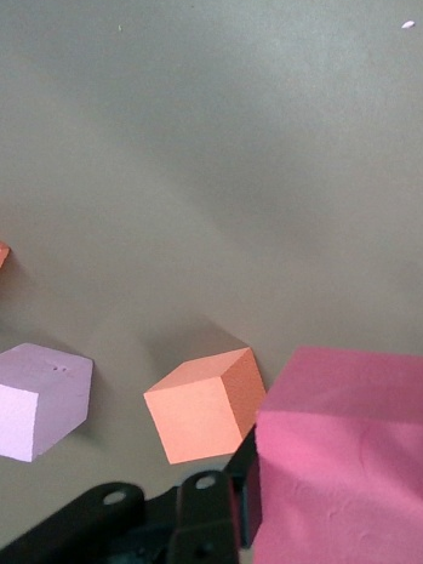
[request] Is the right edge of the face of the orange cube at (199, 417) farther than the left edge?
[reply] no
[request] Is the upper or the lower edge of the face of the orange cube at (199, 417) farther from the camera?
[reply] the lower edge
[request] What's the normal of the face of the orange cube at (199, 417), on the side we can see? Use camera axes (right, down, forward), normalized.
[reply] x=-0.38, y=0.22, z=-0.90
